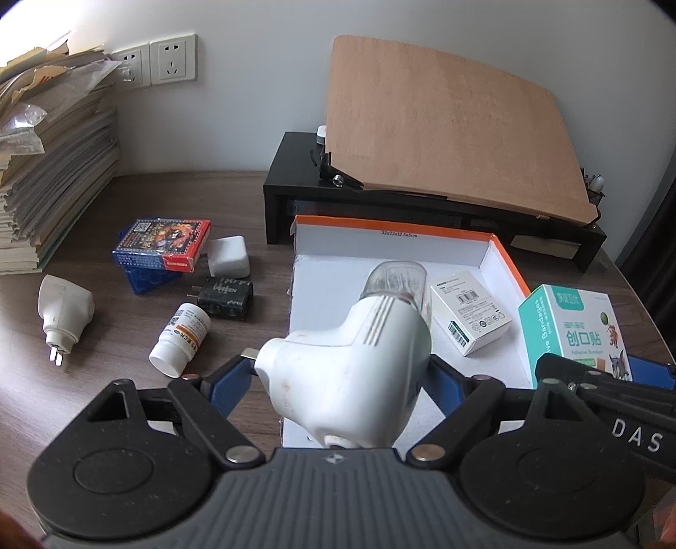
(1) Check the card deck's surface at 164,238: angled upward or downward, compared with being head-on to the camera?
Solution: Up.
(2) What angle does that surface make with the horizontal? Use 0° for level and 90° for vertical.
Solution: 3°.
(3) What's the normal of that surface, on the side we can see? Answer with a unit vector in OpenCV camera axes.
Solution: [0.13, -0.71, -0.69]
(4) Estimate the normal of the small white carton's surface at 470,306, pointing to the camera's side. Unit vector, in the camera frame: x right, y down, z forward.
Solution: [0.09, -0.72, -0.68]
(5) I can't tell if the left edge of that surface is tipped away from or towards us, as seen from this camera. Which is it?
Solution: Towards.
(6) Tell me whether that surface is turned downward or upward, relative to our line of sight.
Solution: Up.
